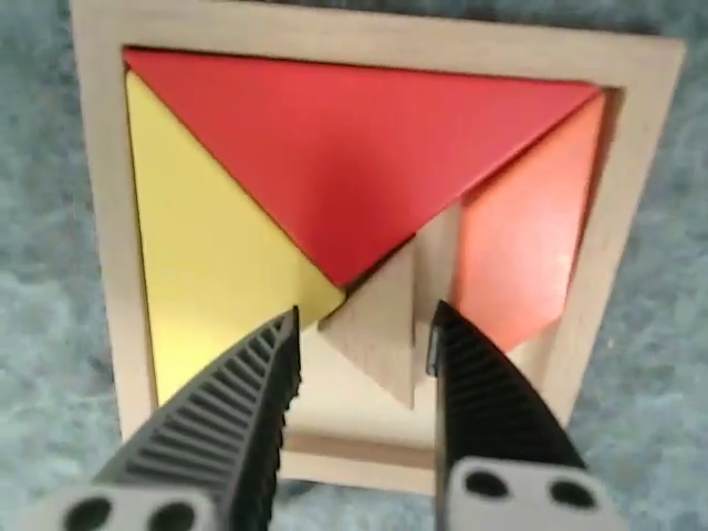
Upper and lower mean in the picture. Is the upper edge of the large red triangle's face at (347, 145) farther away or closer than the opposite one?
Closer
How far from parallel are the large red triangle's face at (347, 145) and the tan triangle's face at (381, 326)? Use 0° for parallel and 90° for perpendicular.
16 deg
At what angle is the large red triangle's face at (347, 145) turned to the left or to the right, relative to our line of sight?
Left by 4 deg
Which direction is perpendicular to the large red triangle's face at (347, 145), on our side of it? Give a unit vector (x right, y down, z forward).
(-0.05, 0.43, -0.90)
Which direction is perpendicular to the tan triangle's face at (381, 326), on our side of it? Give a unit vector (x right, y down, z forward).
(-0.30, 0.30, -0.90)
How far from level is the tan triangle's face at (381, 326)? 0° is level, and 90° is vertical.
16 deg
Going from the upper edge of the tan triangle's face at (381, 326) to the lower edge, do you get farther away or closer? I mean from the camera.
Farther away
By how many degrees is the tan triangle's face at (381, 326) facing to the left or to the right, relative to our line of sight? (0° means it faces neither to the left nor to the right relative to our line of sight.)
Left by 16 deg
